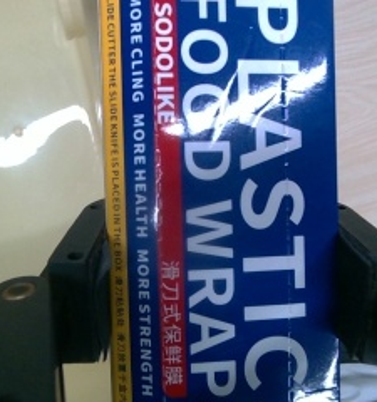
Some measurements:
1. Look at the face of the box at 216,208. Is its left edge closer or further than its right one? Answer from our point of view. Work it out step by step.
Normal (right, down, forward): (0.10, 0.00, -0.99)
Result: Closer.
